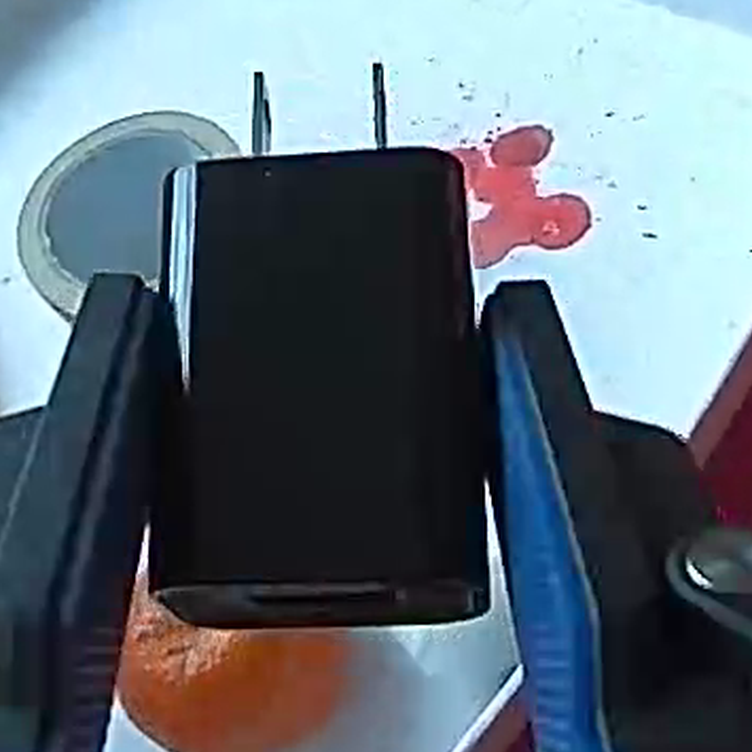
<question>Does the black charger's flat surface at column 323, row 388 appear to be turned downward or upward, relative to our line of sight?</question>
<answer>upward</answer>
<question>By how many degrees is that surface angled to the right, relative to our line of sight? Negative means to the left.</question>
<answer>-5</answer>
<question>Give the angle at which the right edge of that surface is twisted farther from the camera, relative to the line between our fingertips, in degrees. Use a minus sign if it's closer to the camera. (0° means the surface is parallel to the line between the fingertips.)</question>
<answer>-5</answer>
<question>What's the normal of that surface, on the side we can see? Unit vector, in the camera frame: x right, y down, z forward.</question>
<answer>x=-0.04, y=-0.32, z=-0.95</answer>
